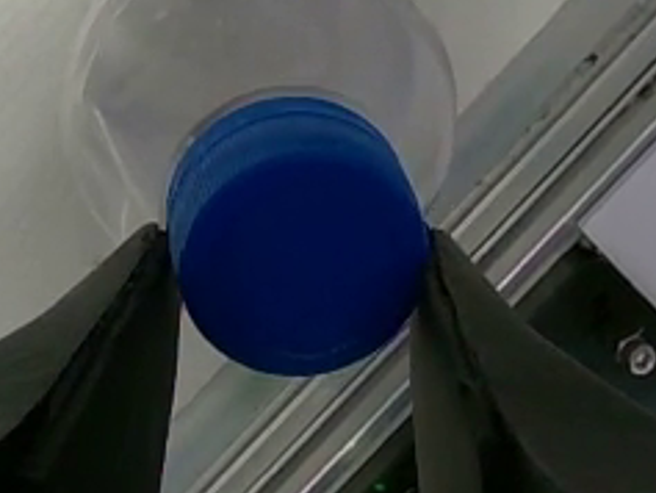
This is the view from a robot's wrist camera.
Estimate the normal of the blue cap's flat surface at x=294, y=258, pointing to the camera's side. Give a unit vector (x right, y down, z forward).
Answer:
x=0.14, y=0.34, z=-0.93
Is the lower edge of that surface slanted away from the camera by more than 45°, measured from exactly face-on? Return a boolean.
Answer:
false
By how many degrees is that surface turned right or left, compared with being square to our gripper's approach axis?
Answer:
11° right
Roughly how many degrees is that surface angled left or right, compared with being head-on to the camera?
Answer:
7° right
